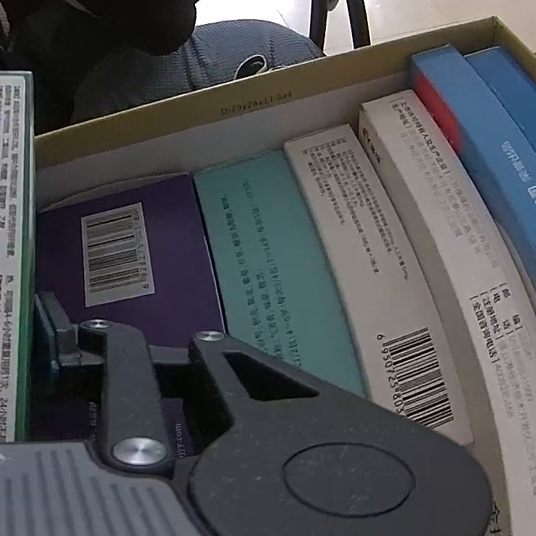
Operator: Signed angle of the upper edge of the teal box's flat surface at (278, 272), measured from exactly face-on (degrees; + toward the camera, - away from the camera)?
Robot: -30
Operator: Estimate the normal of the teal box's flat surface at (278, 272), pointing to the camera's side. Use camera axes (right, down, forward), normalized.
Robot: [-0.01, -0.50, -0.87]
